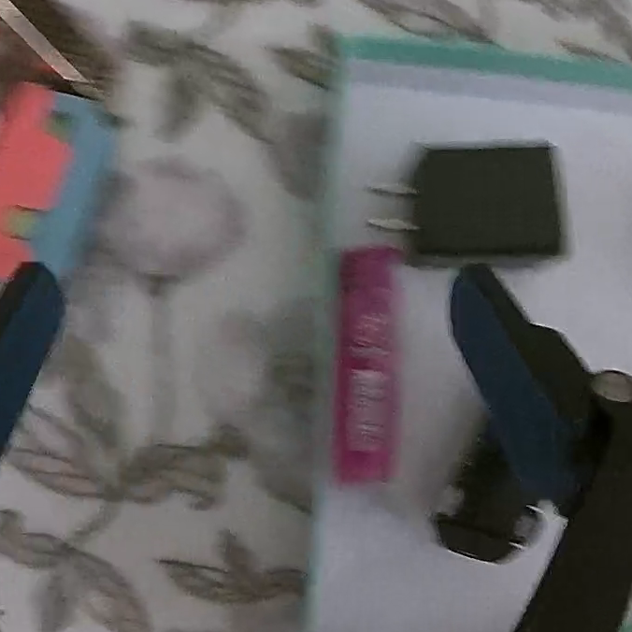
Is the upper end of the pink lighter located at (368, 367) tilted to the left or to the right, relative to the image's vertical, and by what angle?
to the right by 1 degree
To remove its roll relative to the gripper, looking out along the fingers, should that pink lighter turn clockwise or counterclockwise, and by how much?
turn it counterclockwise by 3 degrees
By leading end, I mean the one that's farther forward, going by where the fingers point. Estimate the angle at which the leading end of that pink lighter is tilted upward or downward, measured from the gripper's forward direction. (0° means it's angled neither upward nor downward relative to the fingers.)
upward by 50 degrees
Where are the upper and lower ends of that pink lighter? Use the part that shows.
(367, 247) and (364, 485)
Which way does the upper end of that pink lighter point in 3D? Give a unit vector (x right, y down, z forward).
x=0.01, y=-1.00, z=0.09
